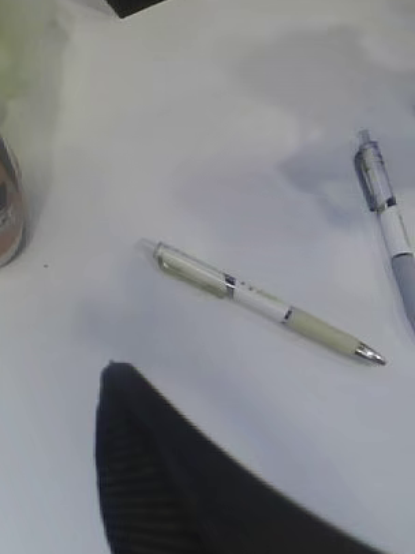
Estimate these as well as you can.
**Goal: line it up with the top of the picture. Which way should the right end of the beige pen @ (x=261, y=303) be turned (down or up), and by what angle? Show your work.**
Ends: right (x=386, y=362); left (x=152, y=251)
Result: turn it up by 25 degrees

